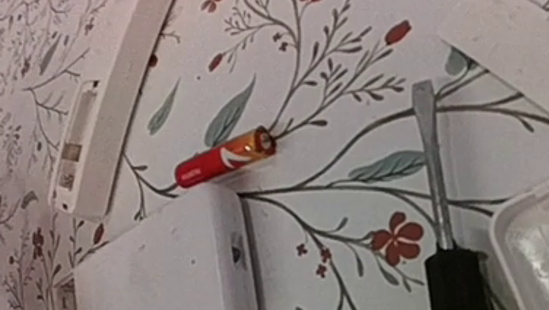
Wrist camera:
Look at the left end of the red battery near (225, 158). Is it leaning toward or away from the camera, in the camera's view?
Away
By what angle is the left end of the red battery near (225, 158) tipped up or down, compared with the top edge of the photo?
22° down
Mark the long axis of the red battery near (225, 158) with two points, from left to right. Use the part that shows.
(175, 179) and (274, 139)
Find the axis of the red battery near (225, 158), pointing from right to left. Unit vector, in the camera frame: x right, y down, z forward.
(-0.78, 0.25, 0.58)
